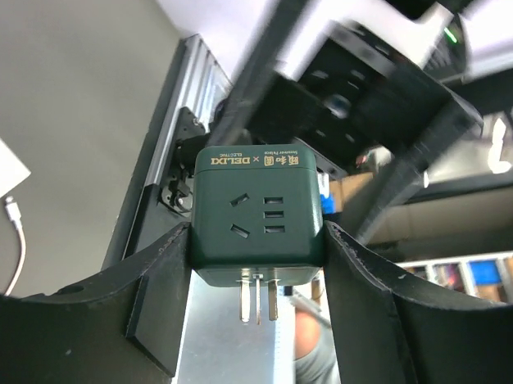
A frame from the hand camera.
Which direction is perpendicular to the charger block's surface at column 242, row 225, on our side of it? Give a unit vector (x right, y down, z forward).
x=-0.01, y=-0.42, z=-0.91
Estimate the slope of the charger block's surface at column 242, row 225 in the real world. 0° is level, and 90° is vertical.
65 degrees.
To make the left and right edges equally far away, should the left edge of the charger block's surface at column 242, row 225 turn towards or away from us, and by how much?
Turn it towards us by 3 degrees.
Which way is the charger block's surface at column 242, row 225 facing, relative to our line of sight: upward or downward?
Up.
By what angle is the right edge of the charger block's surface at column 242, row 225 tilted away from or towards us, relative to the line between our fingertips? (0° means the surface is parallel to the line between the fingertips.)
0 degrees.
